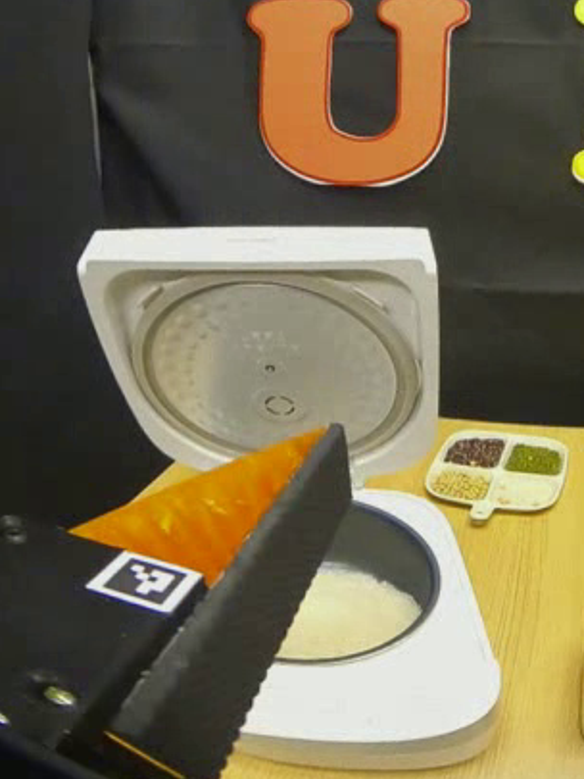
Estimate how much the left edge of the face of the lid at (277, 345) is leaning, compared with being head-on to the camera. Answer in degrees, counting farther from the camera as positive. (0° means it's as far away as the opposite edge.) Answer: 7
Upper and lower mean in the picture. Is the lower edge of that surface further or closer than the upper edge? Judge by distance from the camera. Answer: Further
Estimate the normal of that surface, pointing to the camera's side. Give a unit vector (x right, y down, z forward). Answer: [-0.06, 0.72, -0.69]
